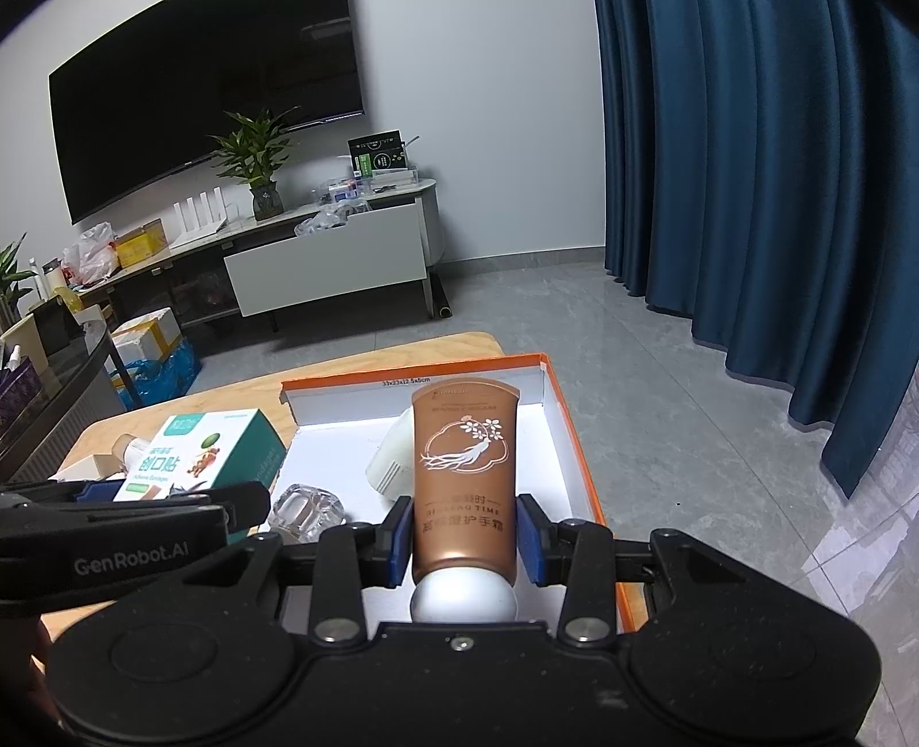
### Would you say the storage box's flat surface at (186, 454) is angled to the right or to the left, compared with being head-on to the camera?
To the left.

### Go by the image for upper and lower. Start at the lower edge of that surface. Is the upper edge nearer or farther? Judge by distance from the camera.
Farther.

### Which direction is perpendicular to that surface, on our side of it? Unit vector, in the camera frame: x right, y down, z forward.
x=-0.20, y=-0.79, z=-0.58

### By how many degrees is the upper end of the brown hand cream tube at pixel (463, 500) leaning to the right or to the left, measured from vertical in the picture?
1° to the left.

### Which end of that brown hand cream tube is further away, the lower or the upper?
The upper end.

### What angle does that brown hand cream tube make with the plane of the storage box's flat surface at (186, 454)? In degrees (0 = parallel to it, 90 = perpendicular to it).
1°.

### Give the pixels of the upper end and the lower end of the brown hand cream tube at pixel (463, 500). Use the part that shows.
(460, 377) and (465, 622)

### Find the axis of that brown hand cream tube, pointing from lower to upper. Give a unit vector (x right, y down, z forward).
x=-0.01, y=-0.61, z=0.79

